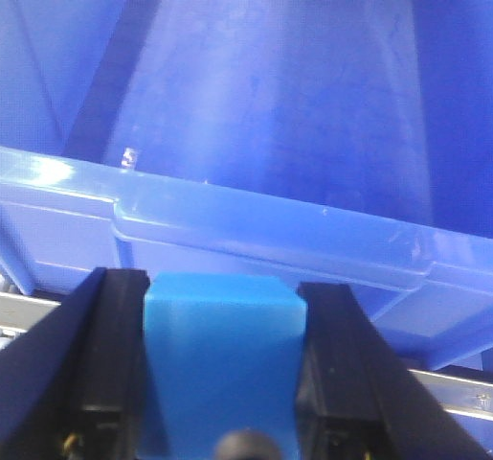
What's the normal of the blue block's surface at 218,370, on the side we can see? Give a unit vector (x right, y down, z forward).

(0.12, 0.24, -0.96)

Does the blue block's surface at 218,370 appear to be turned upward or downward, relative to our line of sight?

downward

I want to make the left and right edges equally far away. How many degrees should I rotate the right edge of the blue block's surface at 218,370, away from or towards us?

turn it towards us by 4°

